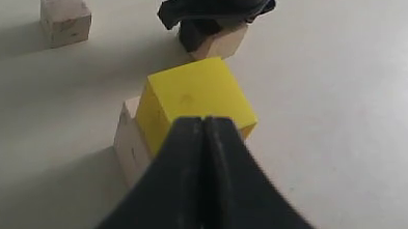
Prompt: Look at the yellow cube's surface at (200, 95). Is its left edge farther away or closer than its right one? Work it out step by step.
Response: Normal (right, down, forward): [0.23, -0.51, -0.83]
Result: Closer

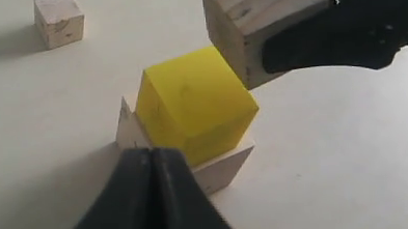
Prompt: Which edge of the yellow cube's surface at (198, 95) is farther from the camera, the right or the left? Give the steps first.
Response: Normal (right, down, forward): [0.21, -0.51, -0.83]
Result: The right edge

